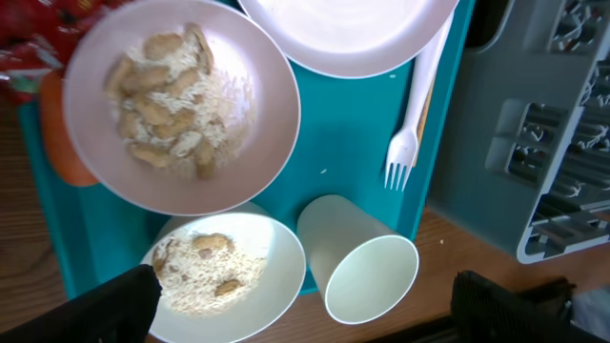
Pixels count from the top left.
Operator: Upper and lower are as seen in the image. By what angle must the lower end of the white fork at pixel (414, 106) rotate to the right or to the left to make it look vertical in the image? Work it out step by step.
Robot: Ends: lower (389, 188); upper (443, 12)
Result: turn it right by 17 degrees
